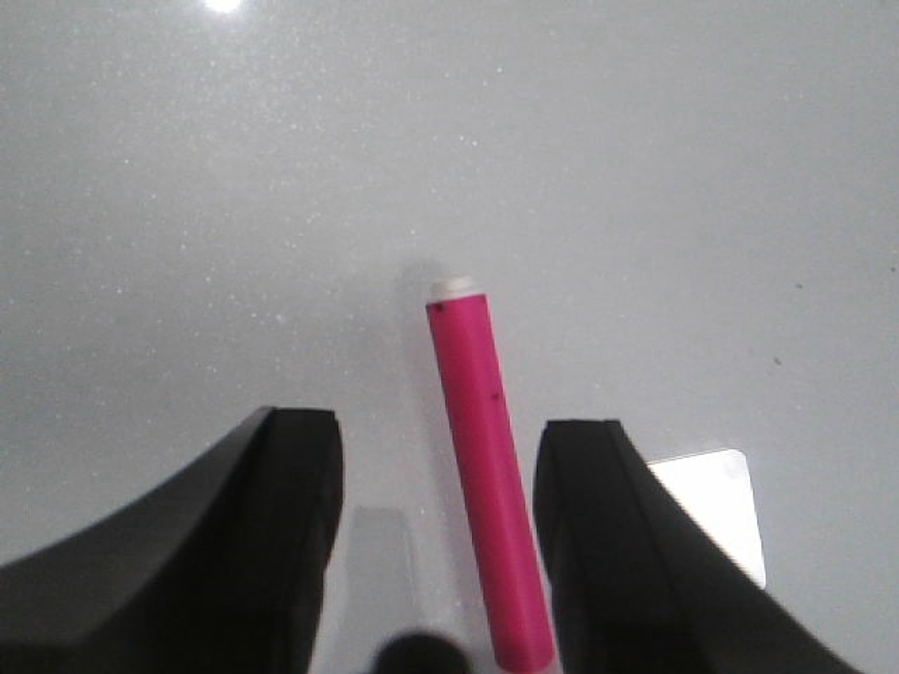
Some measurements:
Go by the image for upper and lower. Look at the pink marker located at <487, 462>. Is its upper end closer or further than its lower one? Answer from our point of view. Closer
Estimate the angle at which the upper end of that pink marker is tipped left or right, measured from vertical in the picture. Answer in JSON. {"direction": "left", "degrees": 11}
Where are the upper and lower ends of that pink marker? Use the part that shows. <451, 278> and <528, 673>
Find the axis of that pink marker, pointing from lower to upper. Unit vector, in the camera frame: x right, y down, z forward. x=-0.19, y=-0.98, z=-0.07
